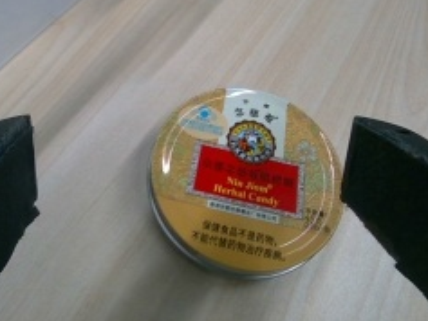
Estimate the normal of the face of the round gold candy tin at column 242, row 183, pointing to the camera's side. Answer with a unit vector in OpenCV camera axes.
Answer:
x=0.16, y=-0.38, z=-0.91
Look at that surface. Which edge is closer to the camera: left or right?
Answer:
The left edge.
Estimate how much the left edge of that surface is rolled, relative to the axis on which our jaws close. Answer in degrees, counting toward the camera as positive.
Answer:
2
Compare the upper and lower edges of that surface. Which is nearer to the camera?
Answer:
The lower edge.
